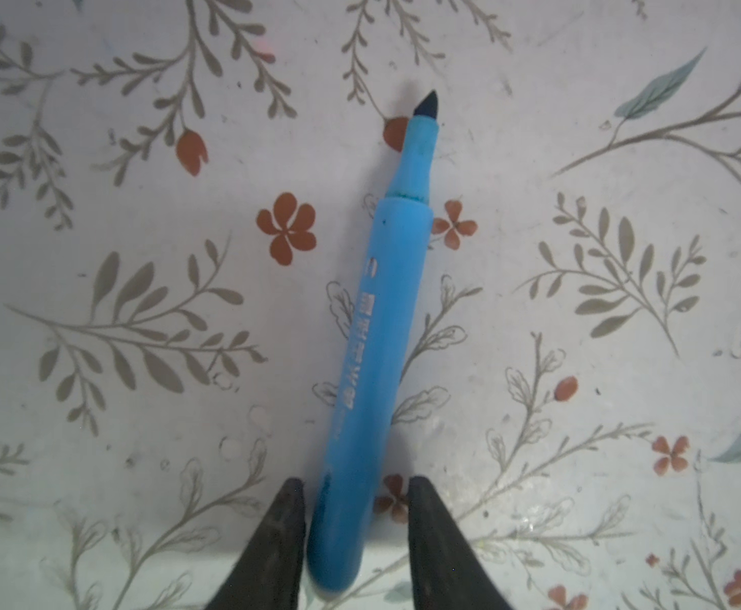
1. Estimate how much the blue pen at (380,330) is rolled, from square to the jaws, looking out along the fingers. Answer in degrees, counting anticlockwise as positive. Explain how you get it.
Ends: upper (429,90); lower (325,594)
Axis, lower to upper (right, down, forward): x=0.21, y=-0.98, z=-0.06
Fingers: x=-0.04, y=-0.46, z=0.89
Result: -13
